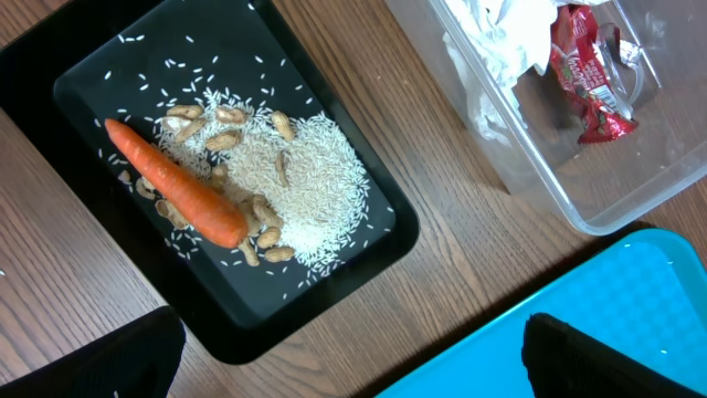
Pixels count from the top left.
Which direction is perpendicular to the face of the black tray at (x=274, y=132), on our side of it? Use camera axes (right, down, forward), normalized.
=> [0.06, 0.12, -0.99]
